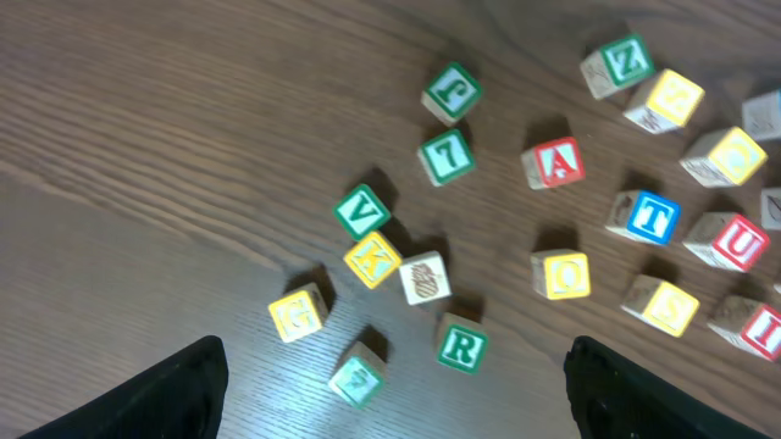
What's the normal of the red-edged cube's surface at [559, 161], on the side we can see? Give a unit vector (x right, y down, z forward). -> (-0.05, 0.04, -1.00)
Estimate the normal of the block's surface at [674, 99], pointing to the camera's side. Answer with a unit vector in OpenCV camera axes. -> (-0.03, 0.04, -1.00)
